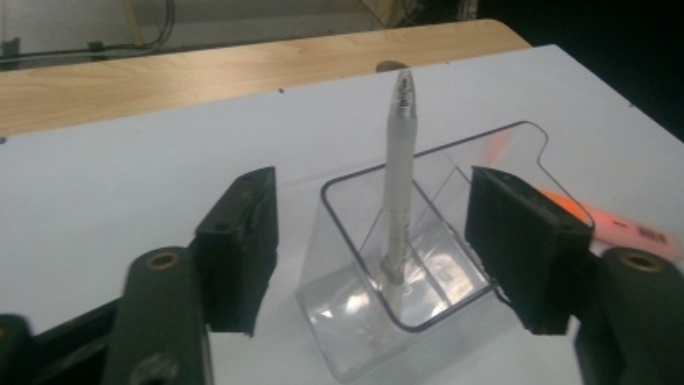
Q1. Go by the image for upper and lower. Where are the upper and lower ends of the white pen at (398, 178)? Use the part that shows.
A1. (404, 71) and (393, 284)

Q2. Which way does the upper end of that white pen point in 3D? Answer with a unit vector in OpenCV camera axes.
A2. (-0.03, -0.87, -0.49)

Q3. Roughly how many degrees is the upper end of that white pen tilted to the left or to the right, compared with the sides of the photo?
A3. 3 deg to the right.

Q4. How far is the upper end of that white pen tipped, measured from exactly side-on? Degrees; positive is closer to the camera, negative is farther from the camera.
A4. 30

